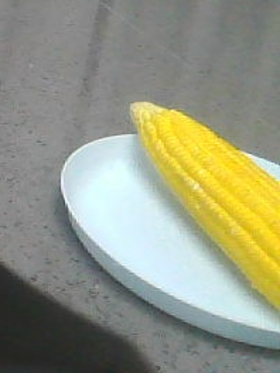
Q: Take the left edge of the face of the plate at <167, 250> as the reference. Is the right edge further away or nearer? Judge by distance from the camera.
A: Further away.
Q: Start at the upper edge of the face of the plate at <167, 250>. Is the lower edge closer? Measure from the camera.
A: Yes.
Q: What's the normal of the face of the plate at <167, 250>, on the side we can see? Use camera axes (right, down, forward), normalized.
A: x=0.25, y=-0.82, z=-0.51
